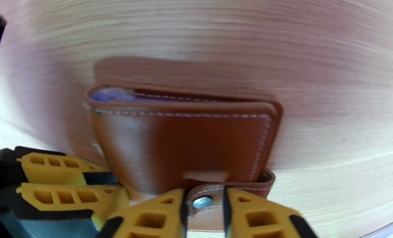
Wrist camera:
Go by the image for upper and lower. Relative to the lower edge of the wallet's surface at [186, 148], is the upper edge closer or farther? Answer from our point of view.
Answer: closer
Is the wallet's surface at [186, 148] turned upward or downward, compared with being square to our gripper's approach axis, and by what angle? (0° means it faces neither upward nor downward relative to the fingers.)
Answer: 1° up
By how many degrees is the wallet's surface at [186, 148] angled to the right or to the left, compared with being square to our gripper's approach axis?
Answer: 2° left
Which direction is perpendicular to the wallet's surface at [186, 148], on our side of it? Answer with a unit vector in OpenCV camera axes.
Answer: (-0.06, 0.55, -0.83)
